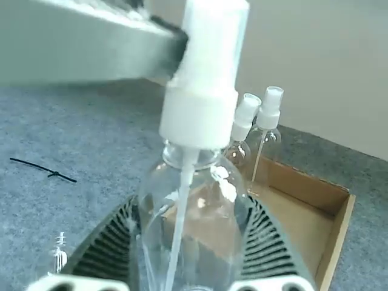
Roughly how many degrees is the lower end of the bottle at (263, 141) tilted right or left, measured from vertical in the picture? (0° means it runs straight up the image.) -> 9 degrees left
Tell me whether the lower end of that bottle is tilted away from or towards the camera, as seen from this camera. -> Away
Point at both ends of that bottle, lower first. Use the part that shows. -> (255, 194) and (272, 86)
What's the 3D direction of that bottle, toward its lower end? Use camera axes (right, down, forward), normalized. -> [-0.01, 0.86, 0.51]
